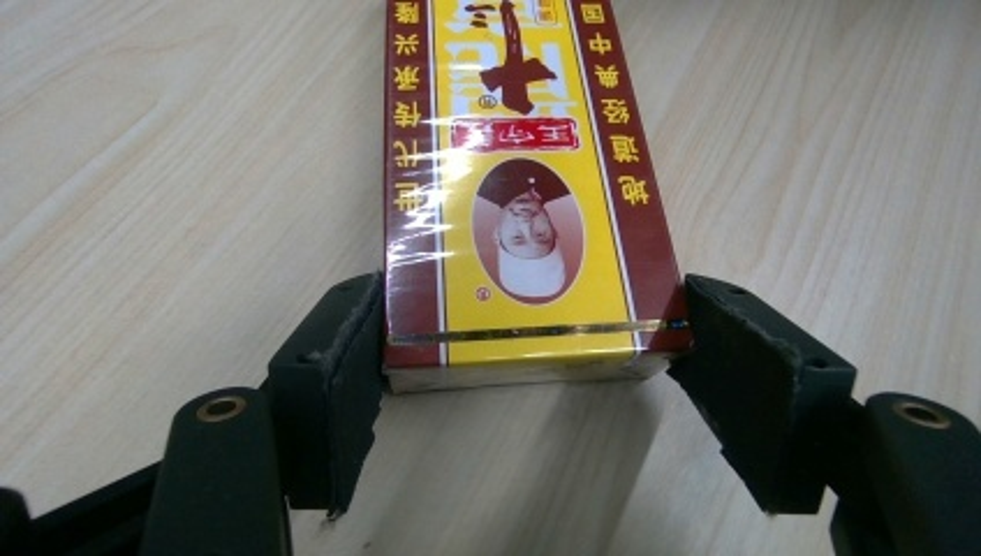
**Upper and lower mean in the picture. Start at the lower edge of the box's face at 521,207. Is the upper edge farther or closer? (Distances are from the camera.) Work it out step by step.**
Normal (right, down, forward): [0.07, -0.39, -0.92]
Result: farther

